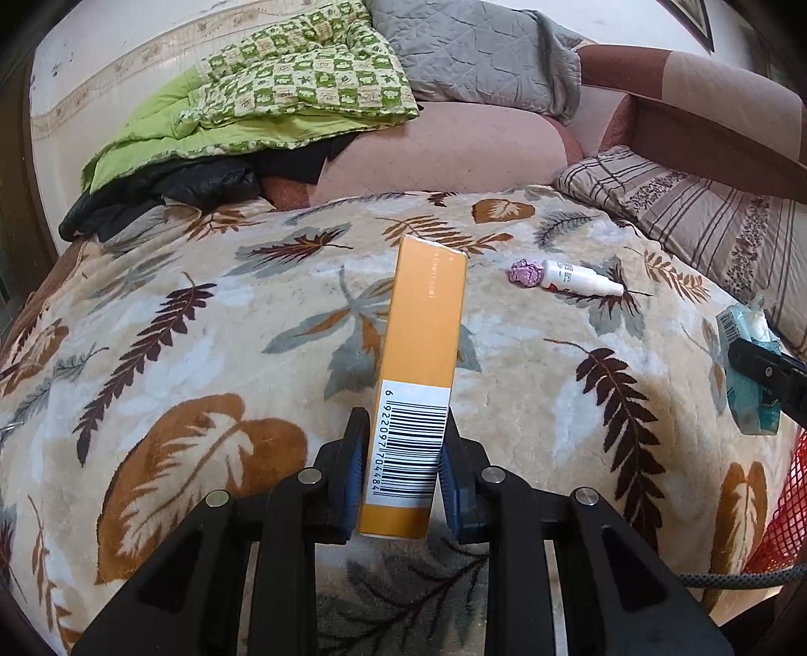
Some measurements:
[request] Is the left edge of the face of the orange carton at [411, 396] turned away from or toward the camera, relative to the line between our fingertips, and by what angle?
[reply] 8° toward
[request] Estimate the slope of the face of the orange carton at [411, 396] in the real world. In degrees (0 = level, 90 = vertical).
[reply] 46°
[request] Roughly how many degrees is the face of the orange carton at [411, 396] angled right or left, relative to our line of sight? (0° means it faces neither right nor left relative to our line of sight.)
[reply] 11° right
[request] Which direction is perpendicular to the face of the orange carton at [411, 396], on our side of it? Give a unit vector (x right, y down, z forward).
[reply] [0.16, -0.10, -0.98]
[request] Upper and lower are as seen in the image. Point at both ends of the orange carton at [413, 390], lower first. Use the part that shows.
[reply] [388, 539] and [436, 239]
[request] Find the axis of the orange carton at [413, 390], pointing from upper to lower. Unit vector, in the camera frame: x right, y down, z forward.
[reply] [-0.16, 0.98, -0.12]
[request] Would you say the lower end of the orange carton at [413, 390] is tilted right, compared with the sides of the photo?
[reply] no
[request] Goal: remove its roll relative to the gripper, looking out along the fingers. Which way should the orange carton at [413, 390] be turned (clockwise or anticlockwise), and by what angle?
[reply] turn it 9° anticlockwise
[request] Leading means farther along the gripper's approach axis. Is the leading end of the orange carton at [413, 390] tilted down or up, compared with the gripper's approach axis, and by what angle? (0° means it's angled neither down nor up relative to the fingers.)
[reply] 69° up
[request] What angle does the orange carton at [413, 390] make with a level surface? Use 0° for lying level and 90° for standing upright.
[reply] 44°
